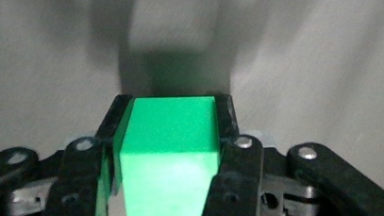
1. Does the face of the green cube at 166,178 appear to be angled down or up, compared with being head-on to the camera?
Down.
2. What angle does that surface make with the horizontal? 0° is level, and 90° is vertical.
3°.
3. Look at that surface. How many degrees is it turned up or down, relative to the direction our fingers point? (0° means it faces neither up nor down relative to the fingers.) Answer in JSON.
{"direction": "down", "degrees": 11}
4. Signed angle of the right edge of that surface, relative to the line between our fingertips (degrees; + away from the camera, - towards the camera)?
-1
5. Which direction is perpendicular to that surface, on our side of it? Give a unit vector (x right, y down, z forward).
(-0.03, 0.54, -0.84)
